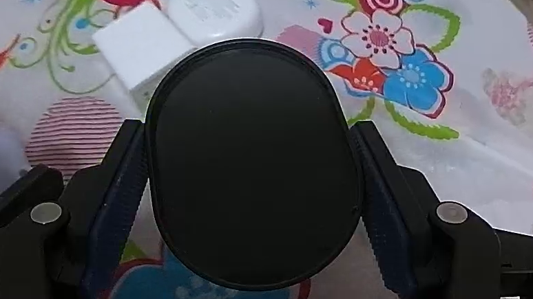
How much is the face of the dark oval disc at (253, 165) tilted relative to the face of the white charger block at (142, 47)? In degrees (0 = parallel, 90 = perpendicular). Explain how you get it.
Normal (right, down, forward): (-0.04, -0.40, -0.92)
Other normal: (-0.04, -0.42, -0.91)
Result: 1°.
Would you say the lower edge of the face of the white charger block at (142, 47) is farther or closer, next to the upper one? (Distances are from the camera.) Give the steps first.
Normal (right, down, forward): (-0.04, -0.42, -0.91)
Result: Closer.
